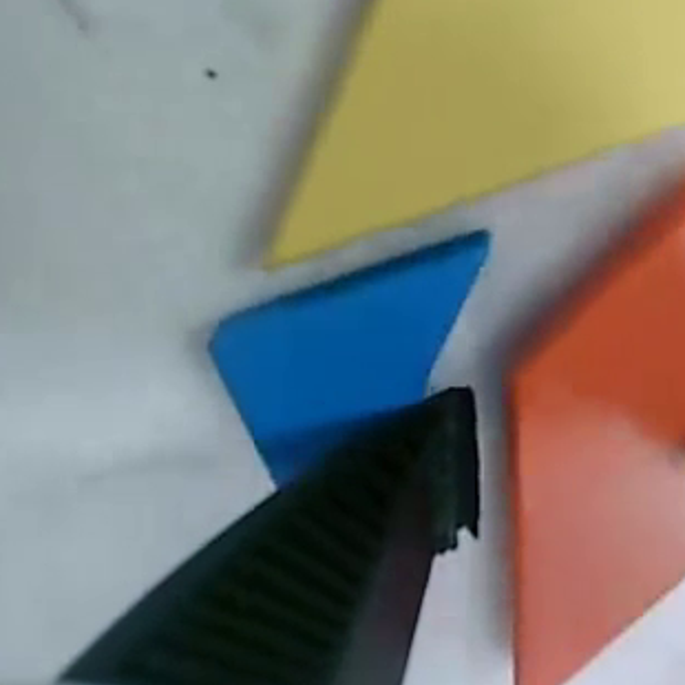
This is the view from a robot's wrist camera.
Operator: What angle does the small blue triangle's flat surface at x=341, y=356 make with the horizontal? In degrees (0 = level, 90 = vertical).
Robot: 1°
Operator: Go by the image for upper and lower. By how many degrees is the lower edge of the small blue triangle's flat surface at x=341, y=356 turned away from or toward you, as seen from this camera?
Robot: away by 26°
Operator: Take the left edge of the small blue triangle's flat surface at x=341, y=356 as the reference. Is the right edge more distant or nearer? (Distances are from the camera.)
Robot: nearer
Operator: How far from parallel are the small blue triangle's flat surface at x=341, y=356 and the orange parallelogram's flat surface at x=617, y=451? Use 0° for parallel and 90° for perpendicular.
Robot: 11°
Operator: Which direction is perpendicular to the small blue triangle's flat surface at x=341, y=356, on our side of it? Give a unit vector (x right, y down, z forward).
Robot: [-0.14, 0.42, -0.90]
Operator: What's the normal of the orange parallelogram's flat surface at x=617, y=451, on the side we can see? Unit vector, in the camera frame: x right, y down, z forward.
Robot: [0.05, 0.43, -0.90]
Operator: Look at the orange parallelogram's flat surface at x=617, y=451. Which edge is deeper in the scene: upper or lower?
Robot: lower
